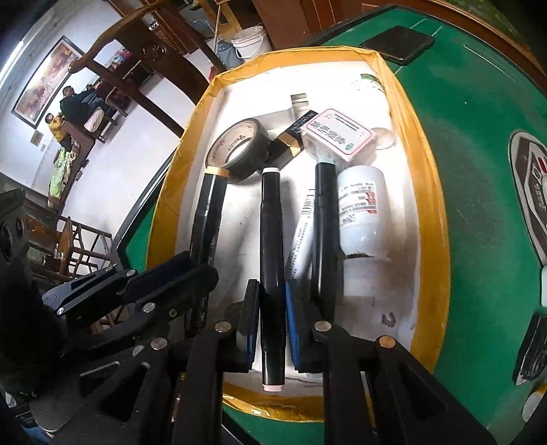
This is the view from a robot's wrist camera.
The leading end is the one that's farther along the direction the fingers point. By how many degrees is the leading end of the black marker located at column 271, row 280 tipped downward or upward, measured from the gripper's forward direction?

56° up

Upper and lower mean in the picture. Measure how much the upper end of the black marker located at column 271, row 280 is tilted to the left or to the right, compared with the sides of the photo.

1° left

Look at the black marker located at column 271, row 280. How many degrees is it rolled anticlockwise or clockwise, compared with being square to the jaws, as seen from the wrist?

2° anticlockwise

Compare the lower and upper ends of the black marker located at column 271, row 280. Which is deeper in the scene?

upper

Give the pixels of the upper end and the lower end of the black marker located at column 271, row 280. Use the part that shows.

column 269, row 167 and column 274, row 391

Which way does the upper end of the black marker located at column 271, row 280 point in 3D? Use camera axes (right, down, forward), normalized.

(-0.03, -0.93, 0.37)

